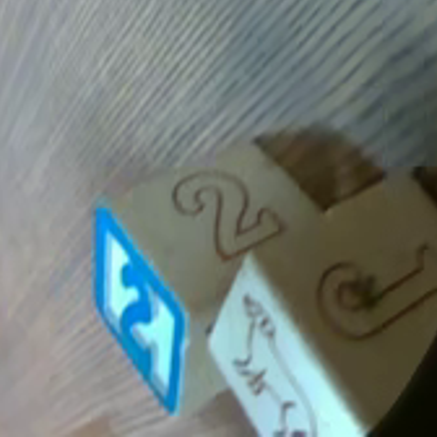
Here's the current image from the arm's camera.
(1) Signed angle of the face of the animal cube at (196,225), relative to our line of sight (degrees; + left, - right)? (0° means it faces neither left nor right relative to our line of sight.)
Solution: -4
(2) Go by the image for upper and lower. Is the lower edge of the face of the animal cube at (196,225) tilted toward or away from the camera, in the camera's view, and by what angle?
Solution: toward by 42 deg
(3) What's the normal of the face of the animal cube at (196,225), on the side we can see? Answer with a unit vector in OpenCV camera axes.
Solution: (0.07, -0.68, -0.73)
